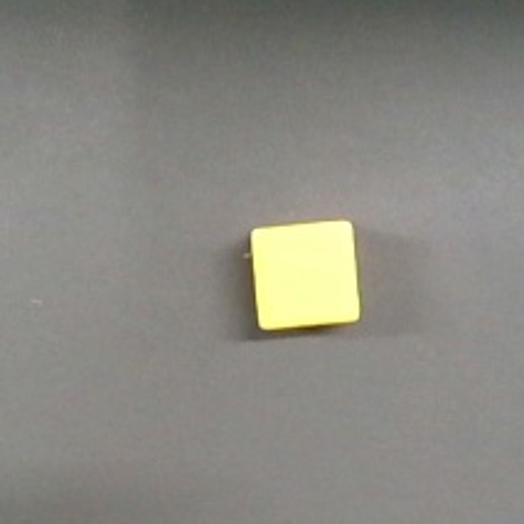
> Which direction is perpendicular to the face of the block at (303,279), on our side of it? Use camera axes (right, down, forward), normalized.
x=0.00, y=0.01, z=-1.00
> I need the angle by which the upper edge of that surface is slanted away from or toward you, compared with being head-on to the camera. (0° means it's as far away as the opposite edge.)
Toward by 1°
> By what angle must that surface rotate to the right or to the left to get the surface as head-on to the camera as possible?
Turn it left by 3°
